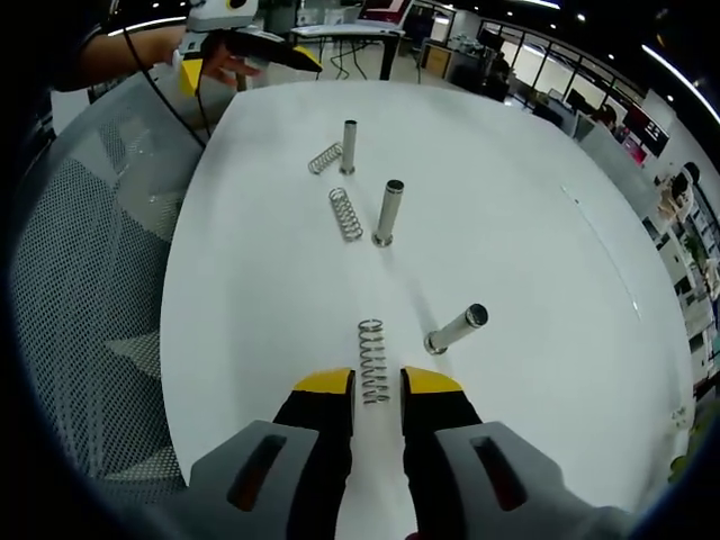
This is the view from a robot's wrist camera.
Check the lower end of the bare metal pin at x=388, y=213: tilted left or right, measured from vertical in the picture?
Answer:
Left.
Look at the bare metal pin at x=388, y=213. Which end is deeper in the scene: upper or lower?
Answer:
Lower.
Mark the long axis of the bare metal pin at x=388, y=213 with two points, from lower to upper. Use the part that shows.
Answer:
x=380, y=246 and x=396, y=180
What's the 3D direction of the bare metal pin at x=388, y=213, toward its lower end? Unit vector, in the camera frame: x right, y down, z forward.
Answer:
[-0.07, 0.50, 0.86]
